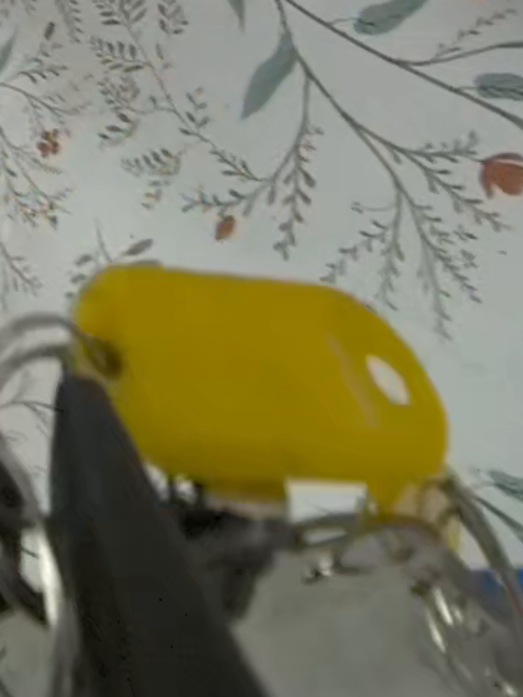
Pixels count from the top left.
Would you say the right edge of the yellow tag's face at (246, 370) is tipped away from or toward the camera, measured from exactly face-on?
away from the camera
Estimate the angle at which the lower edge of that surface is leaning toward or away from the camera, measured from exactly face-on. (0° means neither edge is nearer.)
toward the camera by 36 degrees
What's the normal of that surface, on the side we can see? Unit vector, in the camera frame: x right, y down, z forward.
(0.40, -0.55, -0.73)
